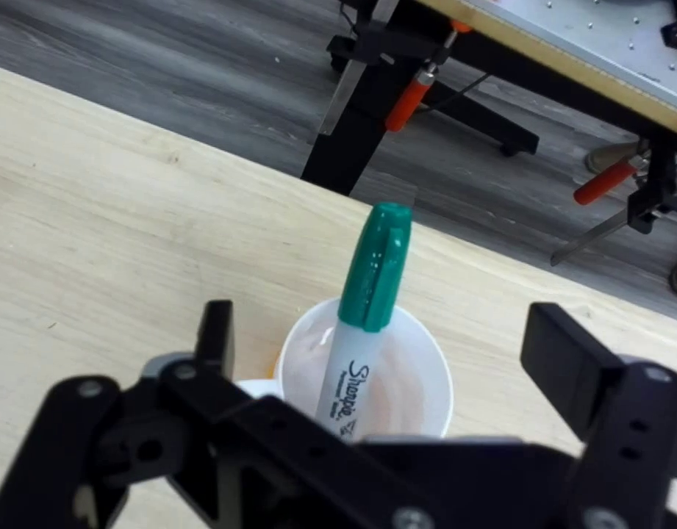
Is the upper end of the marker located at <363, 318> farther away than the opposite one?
no

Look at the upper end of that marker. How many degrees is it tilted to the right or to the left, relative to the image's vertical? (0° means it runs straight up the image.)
to the right by 16°

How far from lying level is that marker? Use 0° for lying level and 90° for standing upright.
32°

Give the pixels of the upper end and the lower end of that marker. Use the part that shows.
<396, 204> and <330, 435>

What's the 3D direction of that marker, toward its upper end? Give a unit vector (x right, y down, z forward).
x=0.26, y=-0.96, z=-0.08

